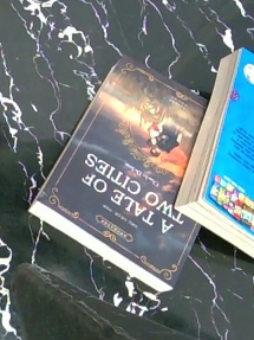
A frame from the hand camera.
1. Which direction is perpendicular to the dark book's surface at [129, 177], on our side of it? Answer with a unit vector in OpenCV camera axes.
(0.49, -0.41, -0.77)
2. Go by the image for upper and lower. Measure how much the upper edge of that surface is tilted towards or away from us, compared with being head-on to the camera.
away by 27°
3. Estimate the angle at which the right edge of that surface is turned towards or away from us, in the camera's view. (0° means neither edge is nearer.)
away by 32°
